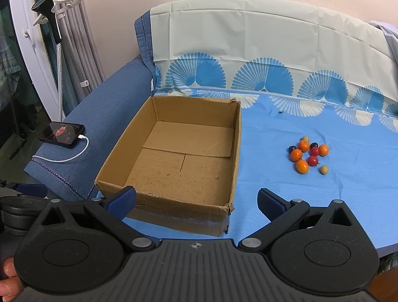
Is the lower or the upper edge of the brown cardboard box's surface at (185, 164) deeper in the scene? upper
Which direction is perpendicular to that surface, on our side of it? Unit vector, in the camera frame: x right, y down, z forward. x=-0.06, y=-0.68, z=-0.73
